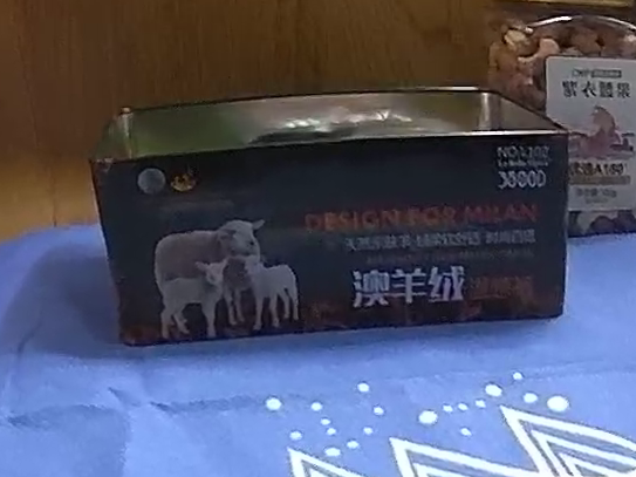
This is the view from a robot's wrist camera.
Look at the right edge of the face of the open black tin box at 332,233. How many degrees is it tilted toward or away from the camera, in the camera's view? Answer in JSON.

{"direction": "away", "degrees": 8}

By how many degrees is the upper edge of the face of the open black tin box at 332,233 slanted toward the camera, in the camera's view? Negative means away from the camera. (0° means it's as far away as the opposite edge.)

18

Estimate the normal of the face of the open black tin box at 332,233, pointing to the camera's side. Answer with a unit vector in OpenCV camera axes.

(0.12, 0.32, -0.94)

